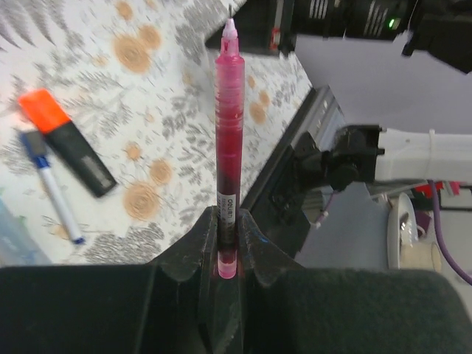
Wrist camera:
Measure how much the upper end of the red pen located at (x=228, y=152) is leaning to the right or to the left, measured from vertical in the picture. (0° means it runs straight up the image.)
right by 1°
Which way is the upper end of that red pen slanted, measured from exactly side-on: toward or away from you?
toward
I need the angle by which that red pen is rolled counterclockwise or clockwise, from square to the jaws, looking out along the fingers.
CW by 1°
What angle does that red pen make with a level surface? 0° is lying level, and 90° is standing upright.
36°
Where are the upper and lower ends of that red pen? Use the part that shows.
(x=232, y=18) and (x=225, y=278)
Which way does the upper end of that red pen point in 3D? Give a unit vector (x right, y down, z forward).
[0.04, -0.81, -0.59]
